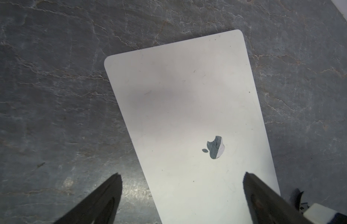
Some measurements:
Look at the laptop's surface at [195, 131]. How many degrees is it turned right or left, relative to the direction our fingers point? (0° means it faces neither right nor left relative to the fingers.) Right by 23 degrees
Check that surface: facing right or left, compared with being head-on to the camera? Right
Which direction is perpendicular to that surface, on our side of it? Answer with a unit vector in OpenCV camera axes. x=0.29, y=-0.03, z=-0.96
